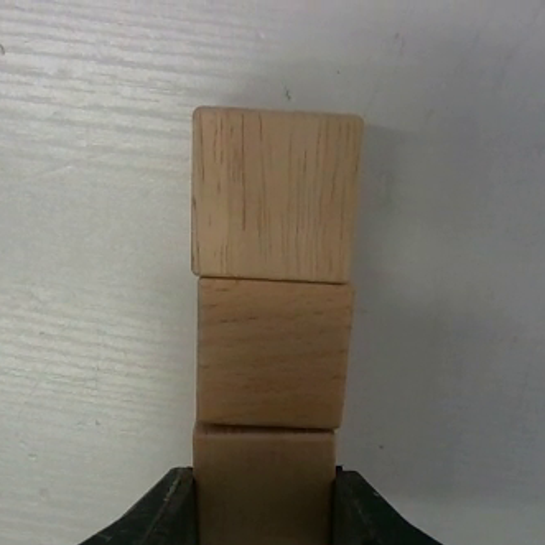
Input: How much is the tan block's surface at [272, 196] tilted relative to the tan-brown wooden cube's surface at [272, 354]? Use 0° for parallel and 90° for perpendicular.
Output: 3 degrees.
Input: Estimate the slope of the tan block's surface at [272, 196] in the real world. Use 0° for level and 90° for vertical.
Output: 3 degrees.
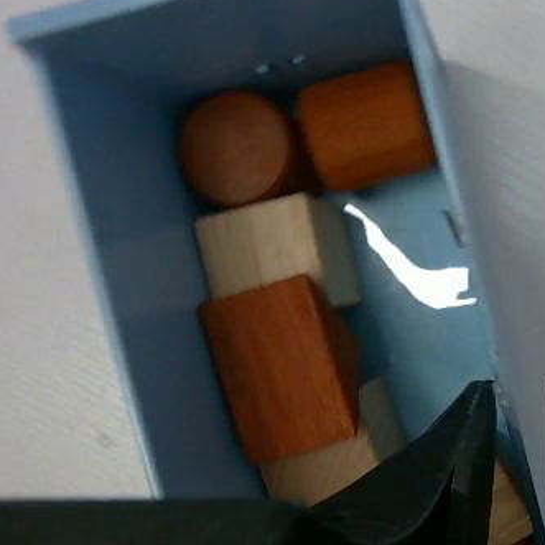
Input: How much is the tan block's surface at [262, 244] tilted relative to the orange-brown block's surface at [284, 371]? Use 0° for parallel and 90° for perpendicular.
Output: 0 degrees.
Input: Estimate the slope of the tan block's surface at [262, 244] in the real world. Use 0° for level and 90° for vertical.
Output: 0 degrees.
